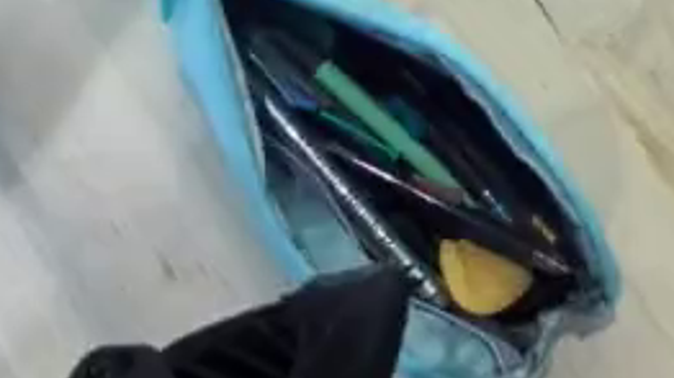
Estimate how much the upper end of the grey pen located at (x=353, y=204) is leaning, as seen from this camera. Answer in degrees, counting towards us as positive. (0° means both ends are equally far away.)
-1

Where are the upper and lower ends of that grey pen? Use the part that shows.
(x=255, y=95) and (x=446, y=307)

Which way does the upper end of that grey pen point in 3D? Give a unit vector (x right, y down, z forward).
(-0.65, -0.76, 0.03)

